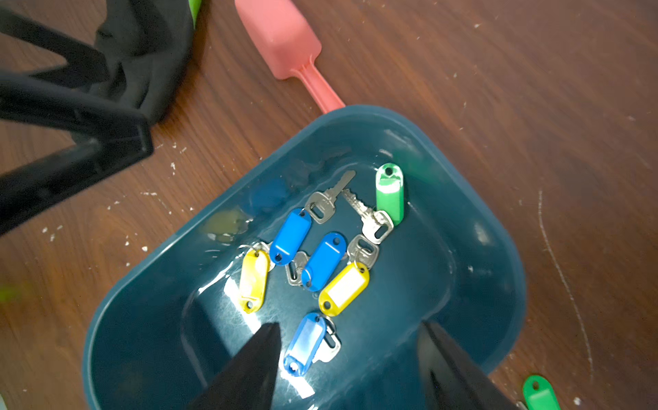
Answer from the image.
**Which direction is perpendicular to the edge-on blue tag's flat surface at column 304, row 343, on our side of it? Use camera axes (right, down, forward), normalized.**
x=-0.11, y=-0.18, z=-0.98

